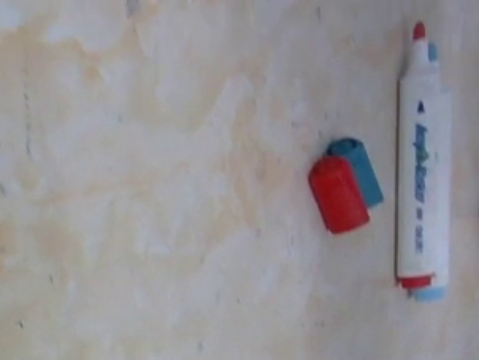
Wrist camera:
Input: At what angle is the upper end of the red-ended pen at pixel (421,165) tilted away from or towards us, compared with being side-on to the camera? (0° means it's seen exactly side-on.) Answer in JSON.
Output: {"direction": "towards", "degrees": 8}
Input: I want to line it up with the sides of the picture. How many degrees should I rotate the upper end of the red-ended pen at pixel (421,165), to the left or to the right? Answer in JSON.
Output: {"turn": "none", "degrees": 0}
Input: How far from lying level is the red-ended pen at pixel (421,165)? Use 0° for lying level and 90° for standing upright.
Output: 1 degree
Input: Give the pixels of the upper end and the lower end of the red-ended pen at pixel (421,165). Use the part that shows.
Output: (423,21) and (421,299)
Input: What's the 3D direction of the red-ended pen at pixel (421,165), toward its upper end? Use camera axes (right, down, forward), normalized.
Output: [-0.13, -0.98, -0.12]
